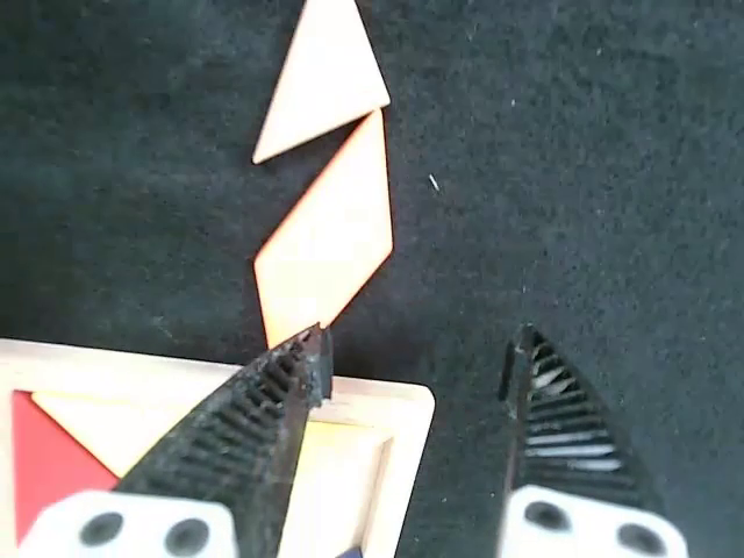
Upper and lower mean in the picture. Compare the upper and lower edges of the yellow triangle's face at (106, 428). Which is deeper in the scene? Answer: Lower
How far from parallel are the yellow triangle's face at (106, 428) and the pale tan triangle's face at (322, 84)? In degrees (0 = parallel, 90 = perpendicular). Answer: 1 deg
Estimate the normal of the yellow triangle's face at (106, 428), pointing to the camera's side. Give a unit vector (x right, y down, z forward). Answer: [0.10, 0.36, -0.93]
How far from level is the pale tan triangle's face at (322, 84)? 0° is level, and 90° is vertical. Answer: 0 deg
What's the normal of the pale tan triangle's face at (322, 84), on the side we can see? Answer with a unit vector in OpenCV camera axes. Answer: [0.12, 0.36, -0.93]
